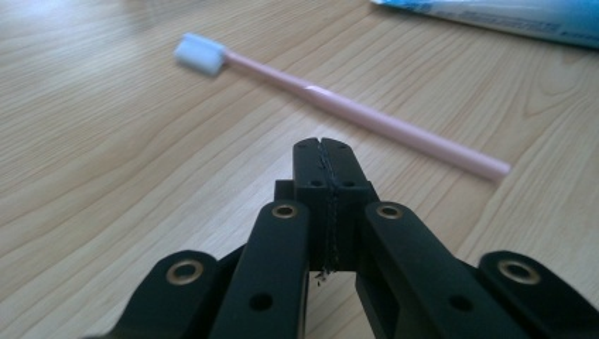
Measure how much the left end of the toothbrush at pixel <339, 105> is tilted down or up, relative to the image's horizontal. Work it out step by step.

Ends: left <177, 38>; right <506, 176>
Result: Up by 23 deg

